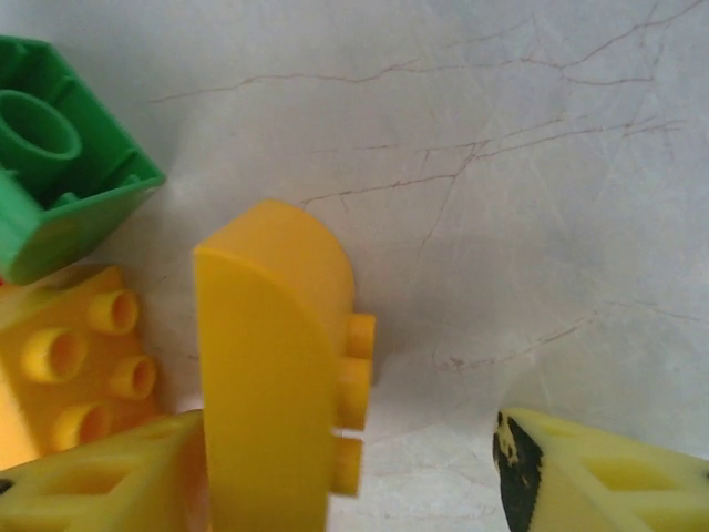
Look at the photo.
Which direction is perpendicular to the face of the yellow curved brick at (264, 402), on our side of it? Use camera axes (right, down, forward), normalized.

(0.00, 0.34, -0.94)

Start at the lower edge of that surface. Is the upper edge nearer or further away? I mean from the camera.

Nearer

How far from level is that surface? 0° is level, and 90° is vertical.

7°

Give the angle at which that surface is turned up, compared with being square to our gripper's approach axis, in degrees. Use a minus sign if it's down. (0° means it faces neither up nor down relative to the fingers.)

6

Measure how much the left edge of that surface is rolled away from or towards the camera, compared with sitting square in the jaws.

0°

